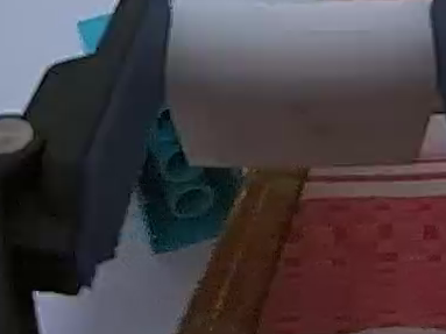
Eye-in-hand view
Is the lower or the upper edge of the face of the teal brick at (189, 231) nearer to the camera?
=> upper
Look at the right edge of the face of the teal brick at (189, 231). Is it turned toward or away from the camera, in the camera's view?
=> away
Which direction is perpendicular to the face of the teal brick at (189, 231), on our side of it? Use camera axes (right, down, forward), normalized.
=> [0.35, 0.55, -0.76]
